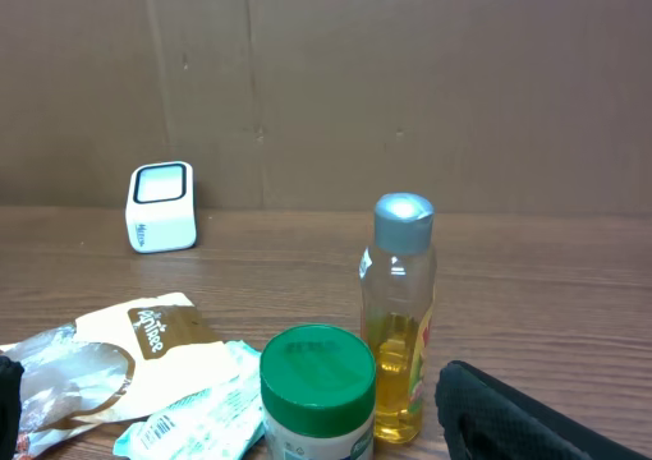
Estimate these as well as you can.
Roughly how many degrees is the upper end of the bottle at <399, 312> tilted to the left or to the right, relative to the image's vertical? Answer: 0°
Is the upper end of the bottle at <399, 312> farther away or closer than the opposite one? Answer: Closer
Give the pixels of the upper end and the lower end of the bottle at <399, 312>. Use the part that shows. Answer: <399, 193> and <397, 443>
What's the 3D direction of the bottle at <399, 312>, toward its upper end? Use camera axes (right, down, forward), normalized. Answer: [-0.05, -0.94, -0.33]
